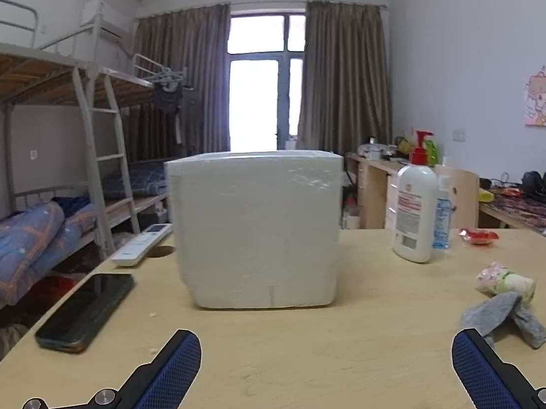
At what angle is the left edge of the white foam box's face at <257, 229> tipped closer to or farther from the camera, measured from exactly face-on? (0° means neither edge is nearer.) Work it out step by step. Normal (right, down, forward): x=-0.02, y=0.22, z=-0.98
Result: 4 deg farther.
